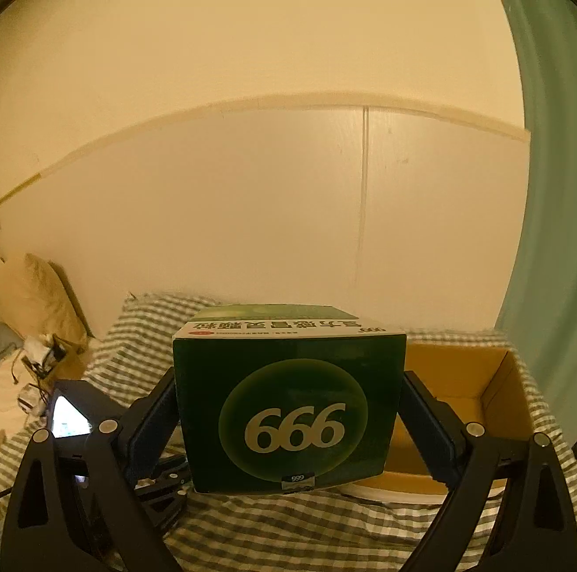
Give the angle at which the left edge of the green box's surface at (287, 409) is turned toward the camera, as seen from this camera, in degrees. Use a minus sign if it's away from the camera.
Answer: 11
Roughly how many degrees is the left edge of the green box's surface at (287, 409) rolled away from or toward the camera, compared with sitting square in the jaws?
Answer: 10 deg toward
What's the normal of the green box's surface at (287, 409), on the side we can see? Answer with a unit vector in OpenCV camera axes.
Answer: (0.18, 0.01, -0.98)
